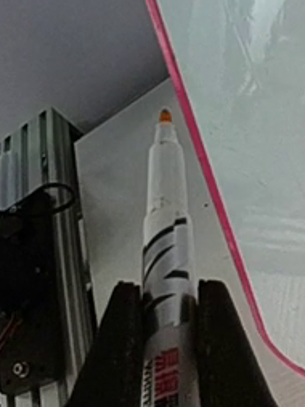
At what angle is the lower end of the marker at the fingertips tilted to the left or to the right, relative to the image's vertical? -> Left by 1°.
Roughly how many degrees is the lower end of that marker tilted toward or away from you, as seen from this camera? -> Toward by 43°.
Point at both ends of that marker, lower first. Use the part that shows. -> x=166, y=406 and x=169, y=109
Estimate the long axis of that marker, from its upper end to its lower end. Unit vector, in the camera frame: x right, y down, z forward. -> x=-0.03, y=0.71, z=-0.71
